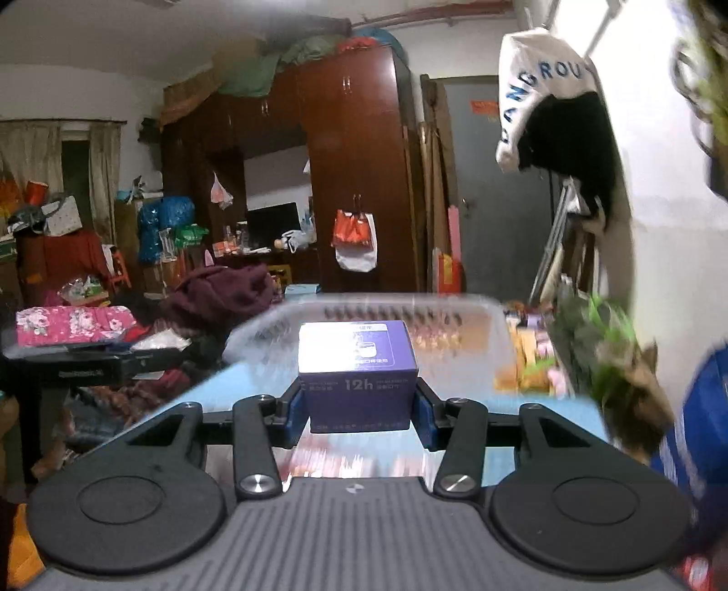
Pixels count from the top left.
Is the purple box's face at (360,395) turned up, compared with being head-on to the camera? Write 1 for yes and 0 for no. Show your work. Normal (right, down, forward): (0.03, 0.38, -0.93)
Result: 0
